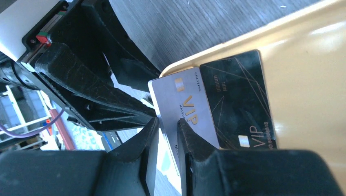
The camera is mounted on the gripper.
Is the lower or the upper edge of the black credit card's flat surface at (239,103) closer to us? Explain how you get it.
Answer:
Normal (right, down, forward): x=-0.66, y=0.29, z=-0.69
Result: Upper.
